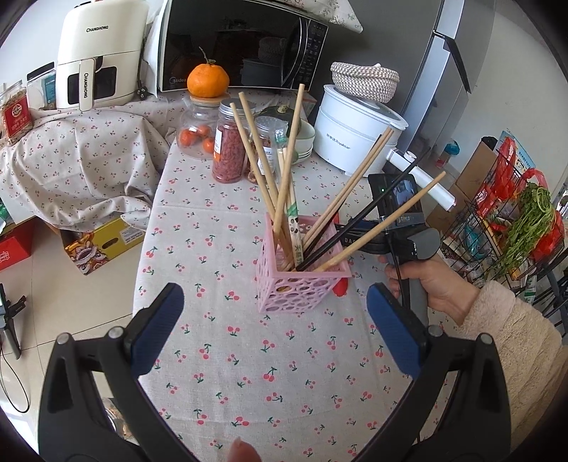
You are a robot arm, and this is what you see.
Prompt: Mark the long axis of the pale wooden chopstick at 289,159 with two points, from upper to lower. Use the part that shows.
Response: 302,83 and 275,235

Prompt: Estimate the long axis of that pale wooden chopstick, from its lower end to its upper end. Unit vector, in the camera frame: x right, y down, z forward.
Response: x=0.17, y=-0.88, z=-0.44

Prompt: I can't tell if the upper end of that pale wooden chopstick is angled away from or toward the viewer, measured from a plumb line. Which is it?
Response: Away from the viewer

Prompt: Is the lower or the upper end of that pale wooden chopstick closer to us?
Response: The upper end

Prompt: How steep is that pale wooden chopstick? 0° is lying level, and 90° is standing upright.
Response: 68 deg

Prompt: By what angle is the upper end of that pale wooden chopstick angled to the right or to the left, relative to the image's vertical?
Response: To the right by 10 deg

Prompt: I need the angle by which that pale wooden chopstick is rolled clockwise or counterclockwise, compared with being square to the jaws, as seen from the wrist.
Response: Clockwise by 8 deg

